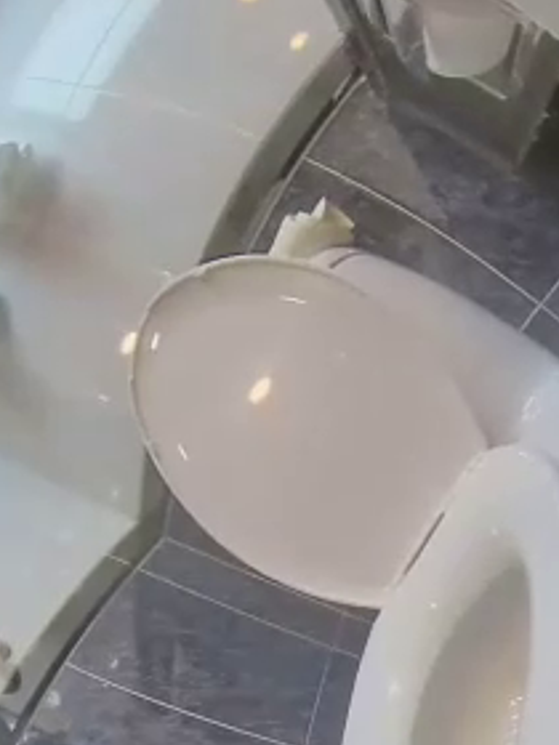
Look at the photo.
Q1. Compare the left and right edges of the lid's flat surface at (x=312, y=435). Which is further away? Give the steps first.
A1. Normal (right, down, forward): x=-0.59, y=0.07, z=-0.80
Result: the left edge

